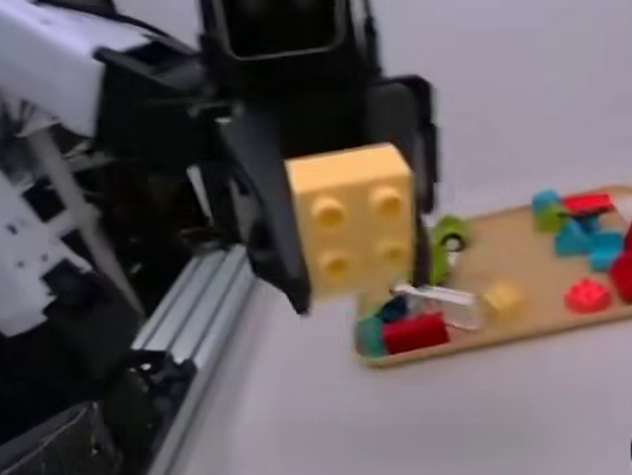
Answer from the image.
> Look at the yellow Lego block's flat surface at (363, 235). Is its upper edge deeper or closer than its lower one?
Closer.
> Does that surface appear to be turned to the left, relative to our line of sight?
No.
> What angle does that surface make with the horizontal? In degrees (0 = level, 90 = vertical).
88 deg.
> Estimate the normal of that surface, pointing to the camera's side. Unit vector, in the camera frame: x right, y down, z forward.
(0.15, 0.42, -0.90)
